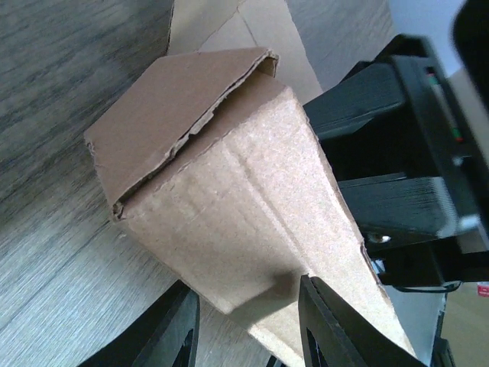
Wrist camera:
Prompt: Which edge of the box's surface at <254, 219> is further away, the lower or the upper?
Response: lower

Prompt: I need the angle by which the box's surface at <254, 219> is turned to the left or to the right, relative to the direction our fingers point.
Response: right by 23 degrees

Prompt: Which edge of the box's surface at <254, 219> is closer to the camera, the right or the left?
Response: left

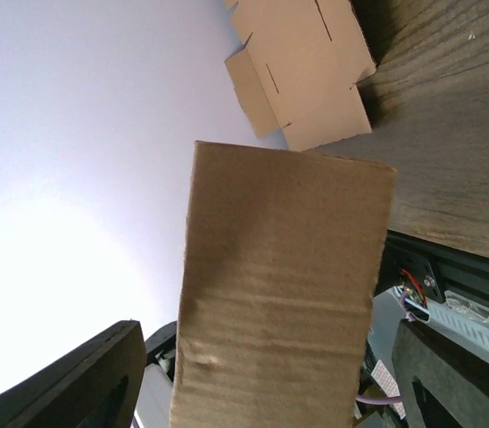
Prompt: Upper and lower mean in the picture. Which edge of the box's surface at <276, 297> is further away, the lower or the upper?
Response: lower

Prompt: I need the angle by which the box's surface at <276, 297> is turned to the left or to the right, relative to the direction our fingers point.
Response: left by 1 degree

